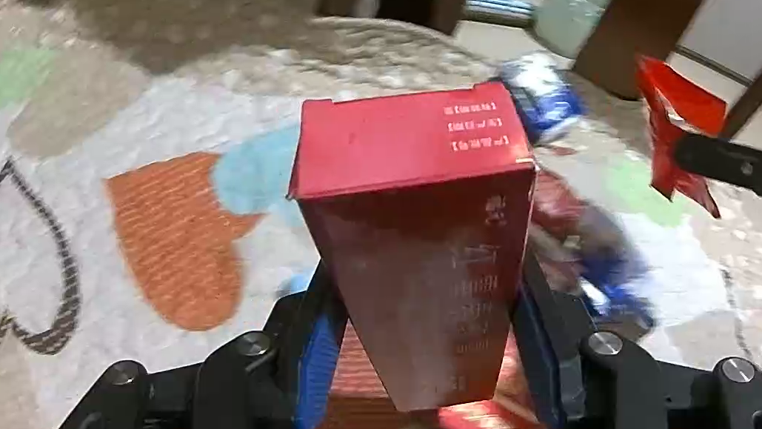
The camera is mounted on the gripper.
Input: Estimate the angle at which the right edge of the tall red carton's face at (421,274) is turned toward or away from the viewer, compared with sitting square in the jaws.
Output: 6° away.
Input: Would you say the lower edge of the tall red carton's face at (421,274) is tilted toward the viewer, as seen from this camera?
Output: No.
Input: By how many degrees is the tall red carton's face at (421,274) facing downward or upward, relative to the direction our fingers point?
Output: 24° down.
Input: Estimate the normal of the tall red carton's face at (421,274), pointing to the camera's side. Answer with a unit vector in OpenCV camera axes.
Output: x=0.03, y=0.75, z=-0.66
